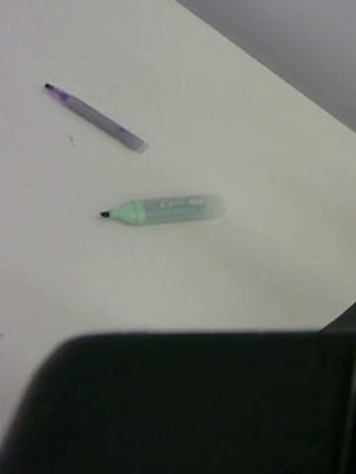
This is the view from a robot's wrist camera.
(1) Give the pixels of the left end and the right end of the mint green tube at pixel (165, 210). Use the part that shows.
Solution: (101, 215) and (224, 205)
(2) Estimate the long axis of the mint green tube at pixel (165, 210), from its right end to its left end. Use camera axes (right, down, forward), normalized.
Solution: x=-0.92, y=0.10, z=-0.37
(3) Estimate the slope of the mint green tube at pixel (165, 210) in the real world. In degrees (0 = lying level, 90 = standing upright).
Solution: 0°
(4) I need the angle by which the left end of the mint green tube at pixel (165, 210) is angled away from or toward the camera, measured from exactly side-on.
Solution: Toward by 21°
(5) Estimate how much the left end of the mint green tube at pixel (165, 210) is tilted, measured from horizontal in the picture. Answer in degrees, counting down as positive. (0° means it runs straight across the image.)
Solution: 5
